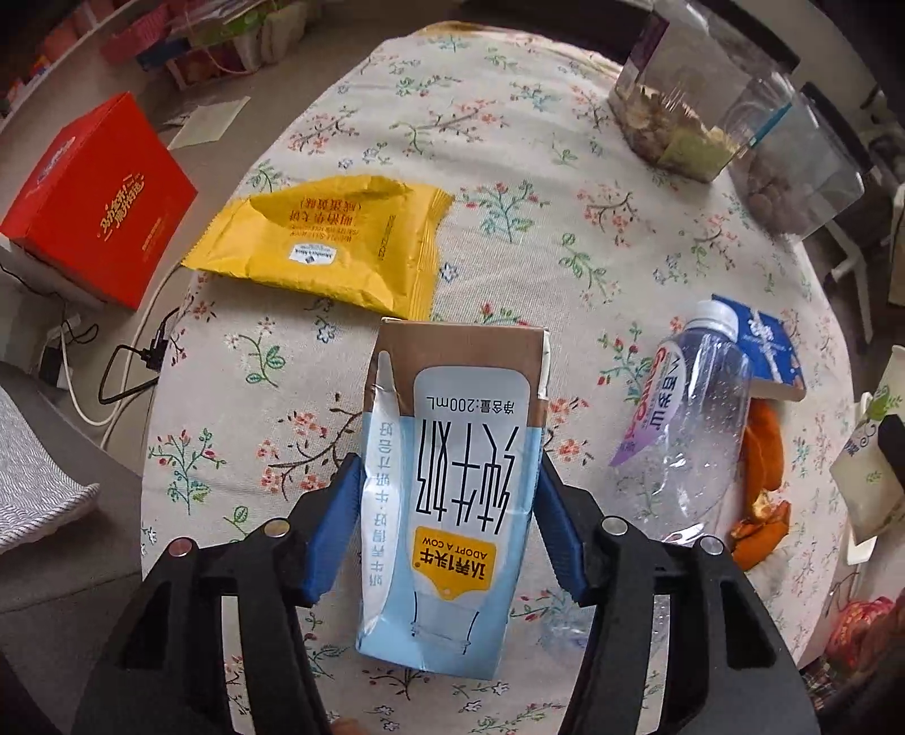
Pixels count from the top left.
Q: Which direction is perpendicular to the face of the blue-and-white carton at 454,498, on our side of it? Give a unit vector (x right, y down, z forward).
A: x=-0.27, y=-0.16, z=-0.95
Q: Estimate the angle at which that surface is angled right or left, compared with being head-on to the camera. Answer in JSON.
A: {"direction": "left", "degrees": 16}
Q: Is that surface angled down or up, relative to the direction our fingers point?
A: up
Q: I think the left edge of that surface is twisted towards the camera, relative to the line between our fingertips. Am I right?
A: no
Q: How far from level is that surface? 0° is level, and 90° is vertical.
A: 20 degrees
